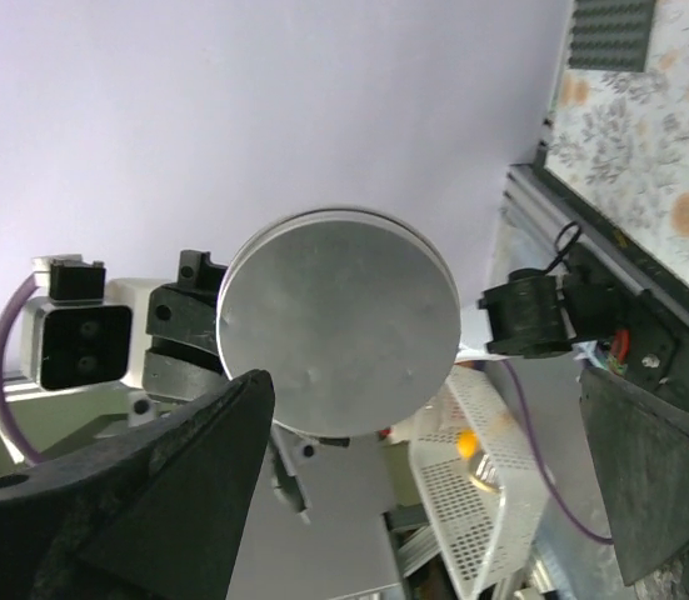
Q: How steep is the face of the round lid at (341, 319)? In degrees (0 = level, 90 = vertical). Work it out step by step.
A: Normal (right, down, forward): [0.03, 0.29, -0.96]
Up: [-0.99, 0.10, -0.13]
Result: 83°
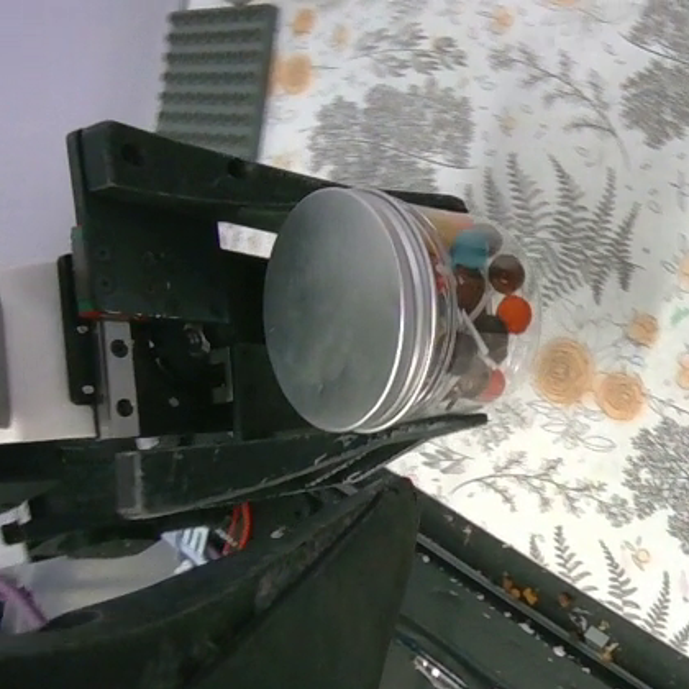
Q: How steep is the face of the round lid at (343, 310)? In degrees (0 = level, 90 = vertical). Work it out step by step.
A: Normal (right, down, forward): [-0.84, 0.02, -0.55]
Up: [-0.78, -0.05, -0.63]
Result: 7°
